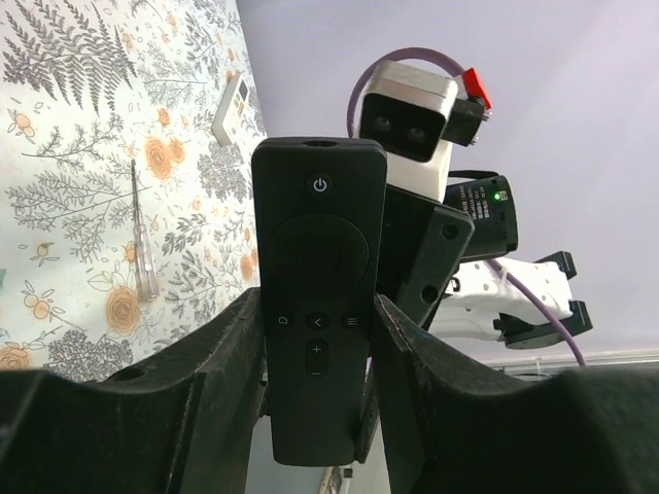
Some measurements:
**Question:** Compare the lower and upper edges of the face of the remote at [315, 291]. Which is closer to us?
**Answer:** upper

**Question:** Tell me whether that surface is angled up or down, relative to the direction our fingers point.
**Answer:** up

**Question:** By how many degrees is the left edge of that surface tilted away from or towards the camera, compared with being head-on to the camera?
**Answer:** 1 degree towards

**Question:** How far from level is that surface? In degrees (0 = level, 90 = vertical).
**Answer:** 80 degrees

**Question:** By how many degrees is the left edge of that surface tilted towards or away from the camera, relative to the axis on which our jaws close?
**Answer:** 2 degrees towards

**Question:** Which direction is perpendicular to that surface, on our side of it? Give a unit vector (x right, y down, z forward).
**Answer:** x=0.05, y=0.48, z=-0.87

